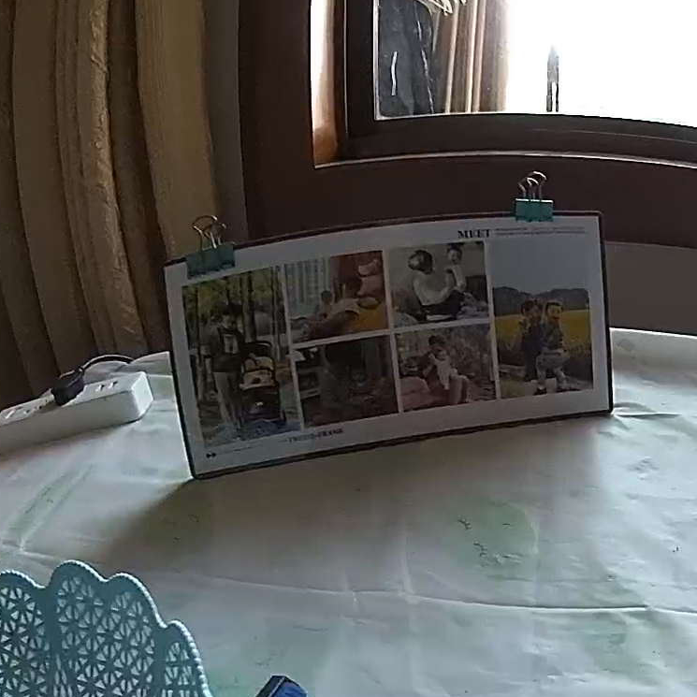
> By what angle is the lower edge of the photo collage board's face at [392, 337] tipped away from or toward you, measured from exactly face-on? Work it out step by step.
Normal (right, down, forward): x=-0.02, y=0.03, z=-1.00
Result: away by 1°
